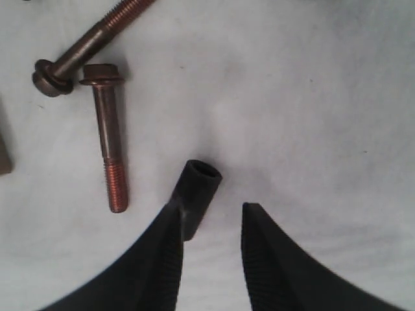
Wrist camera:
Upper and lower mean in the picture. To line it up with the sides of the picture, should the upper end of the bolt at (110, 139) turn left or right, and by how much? Turn it 8 degrees right
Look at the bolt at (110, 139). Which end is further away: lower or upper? The lower end
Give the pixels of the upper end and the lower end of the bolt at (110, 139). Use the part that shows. (100, 64) and (119, 212)
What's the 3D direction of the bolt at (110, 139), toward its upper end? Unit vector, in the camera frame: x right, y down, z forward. [-0.07, -0.97, -0.23]
